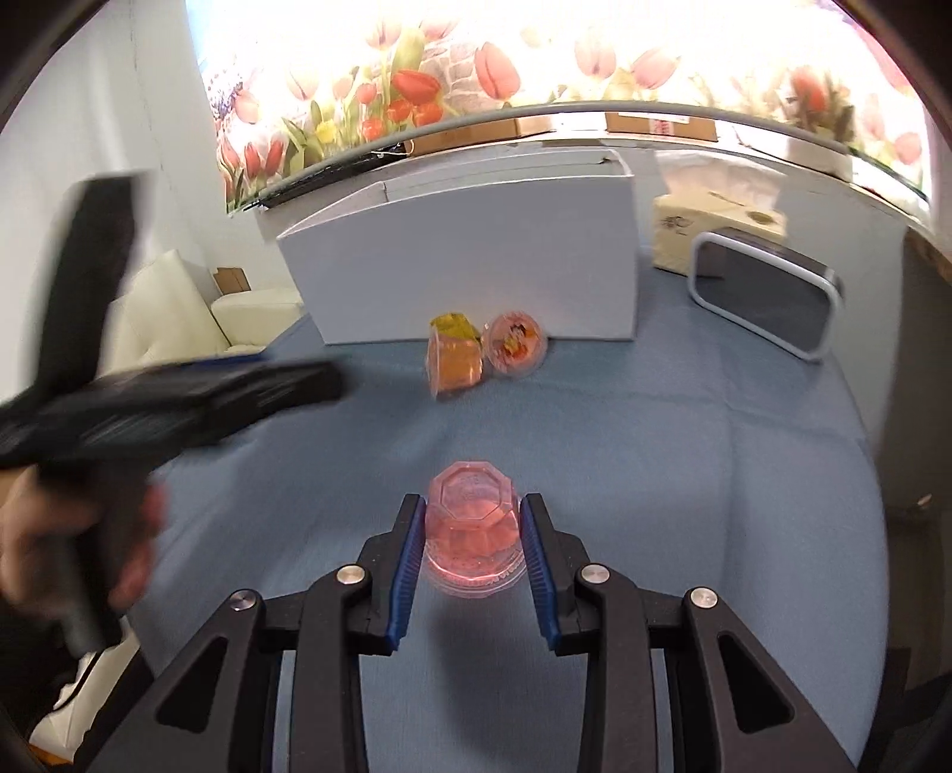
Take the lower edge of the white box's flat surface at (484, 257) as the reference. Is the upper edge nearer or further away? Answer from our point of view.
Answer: nearer
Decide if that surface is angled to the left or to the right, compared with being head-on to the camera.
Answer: to the left
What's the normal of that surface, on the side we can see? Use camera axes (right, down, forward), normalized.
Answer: x=-0.26, y=0.66, z=-0.71
